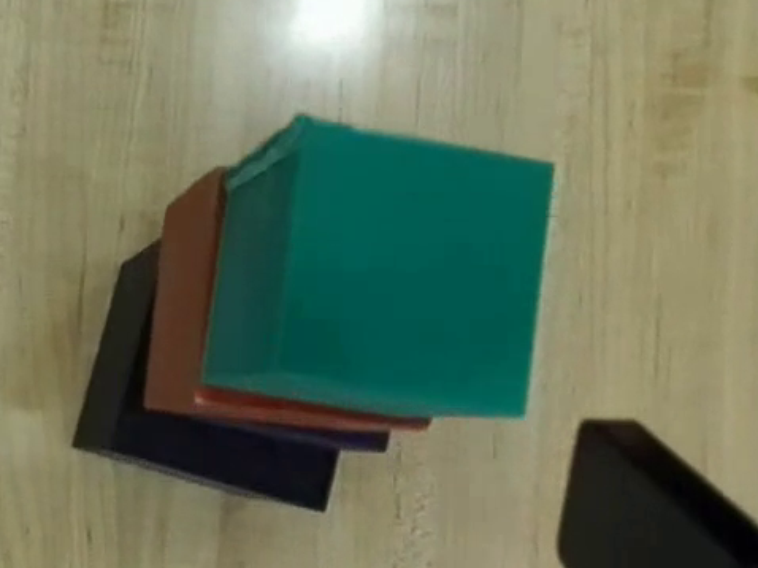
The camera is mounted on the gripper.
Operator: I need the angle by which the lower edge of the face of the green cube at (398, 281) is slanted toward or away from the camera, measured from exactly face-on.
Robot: Toward the camera by 4 degrees.
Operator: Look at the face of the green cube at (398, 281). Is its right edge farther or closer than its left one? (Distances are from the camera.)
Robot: Farther.
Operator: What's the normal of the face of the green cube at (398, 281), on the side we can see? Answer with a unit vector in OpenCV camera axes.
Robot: x=0.37, y=-0.06, z=-0.93
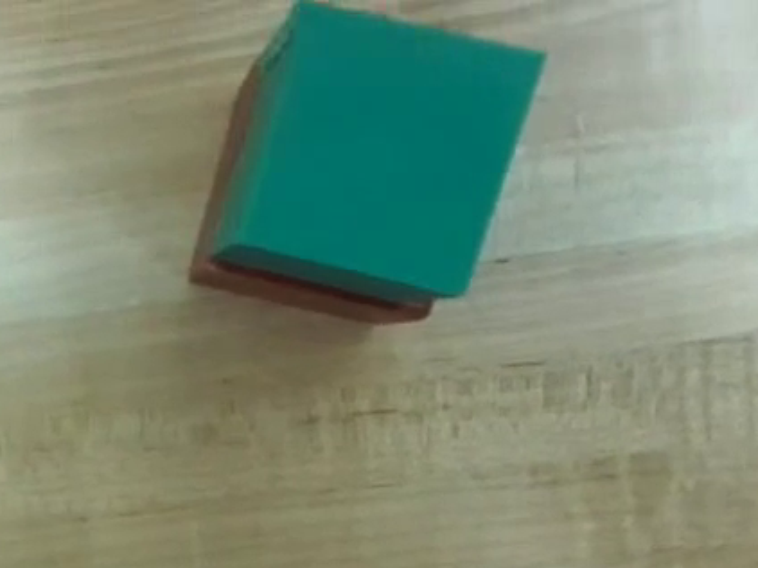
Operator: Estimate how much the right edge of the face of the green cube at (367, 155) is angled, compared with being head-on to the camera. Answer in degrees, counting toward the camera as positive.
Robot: -7
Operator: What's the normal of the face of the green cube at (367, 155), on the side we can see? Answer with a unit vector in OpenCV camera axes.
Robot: x=0.13, y=0.06, z=-0.99
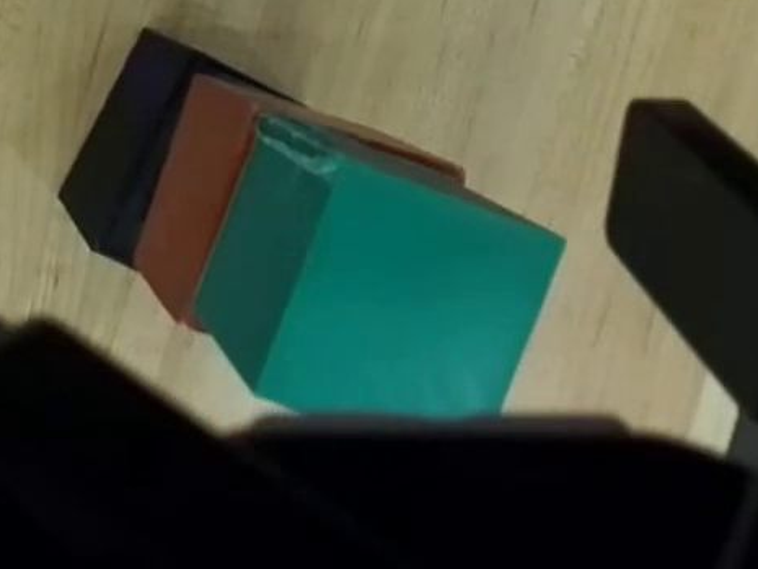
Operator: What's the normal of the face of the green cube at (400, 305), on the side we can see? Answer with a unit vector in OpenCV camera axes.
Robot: x=0.34, y=0.34, z=-0.88
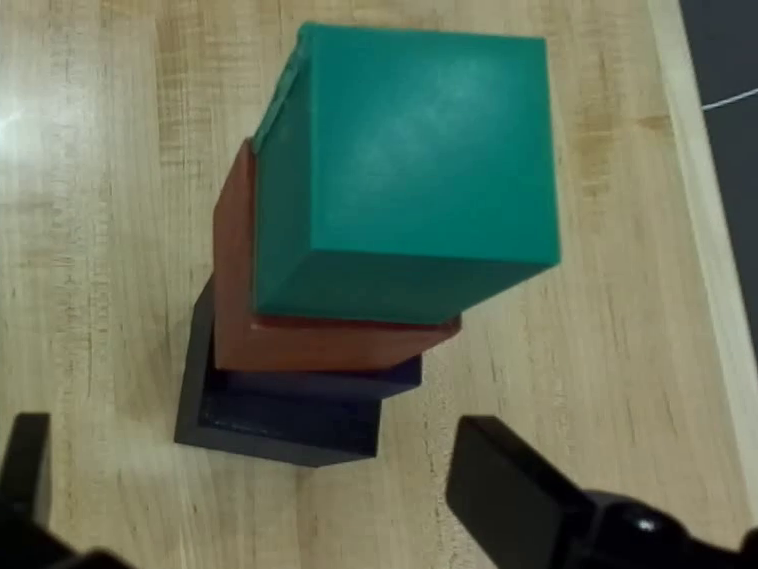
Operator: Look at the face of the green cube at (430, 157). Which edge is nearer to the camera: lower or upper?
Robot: The lower edge.
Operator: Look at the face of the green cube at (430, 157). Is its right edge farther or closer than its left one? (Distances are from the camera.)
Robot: Farther.
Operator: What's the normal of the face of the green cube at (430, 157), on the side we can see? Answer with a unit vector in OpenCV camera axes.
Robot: x=0.35, y=-0.24, z=-0.90
